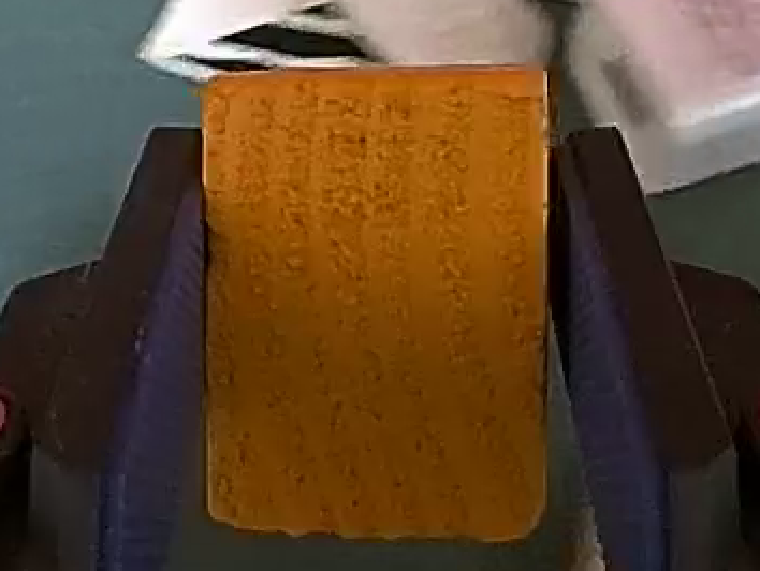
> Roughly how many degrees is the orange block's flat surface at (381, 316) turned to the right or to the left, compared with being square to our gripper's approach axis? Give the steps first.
Normal (right, down, forward): x=-0.10, y=0.27, z=-0.96
Fingers: x=0.00, y=-0.58, z=0.81
Result: Left by 6 degrees
